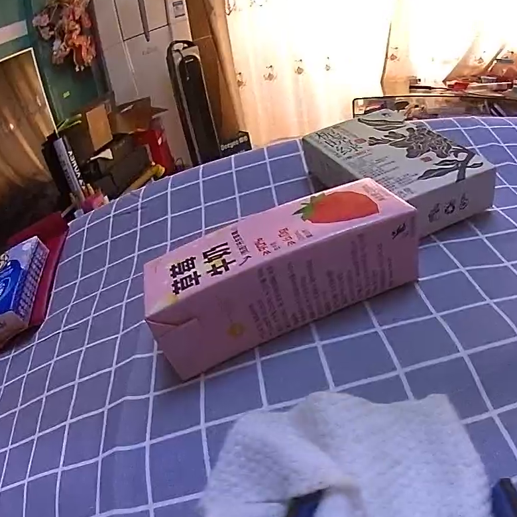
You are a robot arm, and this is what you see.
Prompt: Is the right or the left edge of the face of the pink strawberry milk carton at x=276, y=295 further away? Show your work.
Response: Normal (right, down, forward): [0.23, 0.41, -0.88]
Result: Right

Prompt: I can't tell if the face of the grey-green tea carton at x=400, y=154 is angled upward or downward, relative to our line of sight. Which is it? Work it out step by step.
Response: Normal (right, down, forward): [-0.31, -0.73, -0.61]
Result: Up

